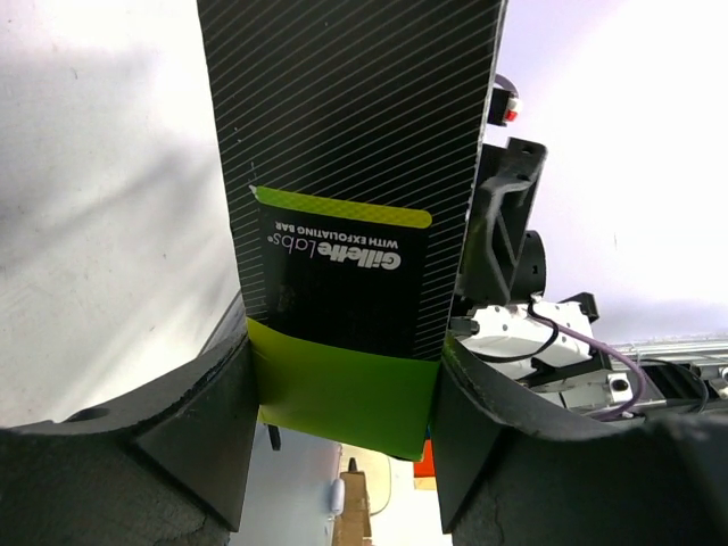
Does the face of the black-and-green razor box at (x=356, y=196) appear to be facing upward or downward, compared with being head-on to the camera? Down
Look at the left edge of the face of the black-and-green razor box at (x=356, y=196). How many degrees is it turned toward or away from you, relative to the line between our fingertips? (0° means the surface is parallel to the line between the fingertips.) Away by 11 deg
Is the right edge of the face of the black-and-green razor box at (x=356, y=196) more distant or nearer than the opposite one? Nearer
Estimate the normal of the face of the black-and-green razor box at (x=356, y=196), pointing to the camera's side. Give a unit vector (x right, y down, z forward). x=-0.21, y=0.49, z=-0.85
